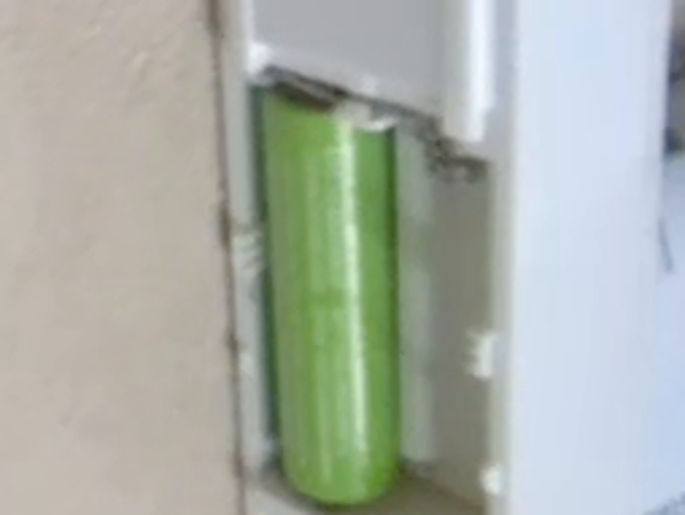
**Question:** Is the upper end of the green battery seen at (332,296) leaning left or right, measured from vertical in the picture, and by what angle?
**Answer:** 2° left

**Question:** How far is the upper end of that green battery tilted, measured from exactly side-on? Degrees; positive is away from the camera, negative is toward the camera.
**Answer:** -32

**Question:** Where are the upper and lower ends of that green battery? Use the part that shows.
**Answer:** (324,87) and (340,508)

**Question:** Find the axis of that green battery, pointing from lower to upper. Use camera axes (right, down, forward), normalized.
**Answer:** x=-0.02, y=-0.86, z=-0.51

